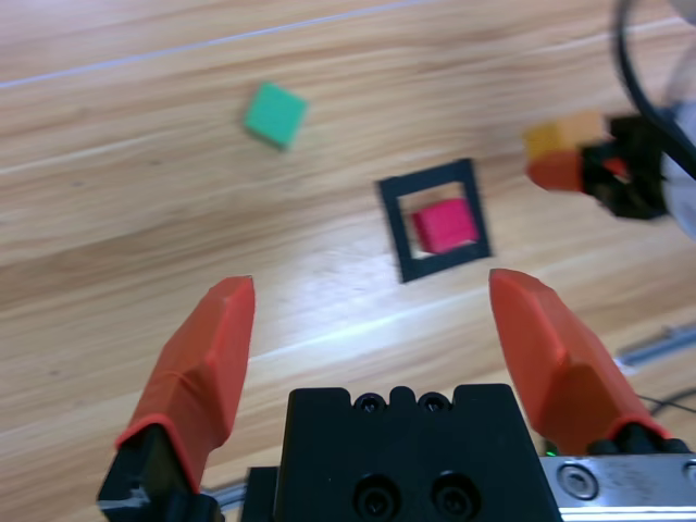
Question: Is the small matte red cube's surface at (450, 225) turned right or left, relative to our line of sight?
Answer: Right

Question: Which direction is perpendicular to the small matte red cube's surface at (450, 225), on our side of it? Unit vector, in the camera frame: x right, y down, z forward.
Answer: [0.20, 0.07, -0.98]

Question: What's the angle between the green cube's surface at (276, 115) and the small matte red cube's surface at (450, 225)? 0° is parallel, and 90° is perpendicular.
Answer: 3 deg

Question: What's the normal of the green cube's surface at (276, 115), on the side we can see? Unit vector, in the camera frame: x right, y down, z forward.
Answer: [0.15, 0.07, -0.99]

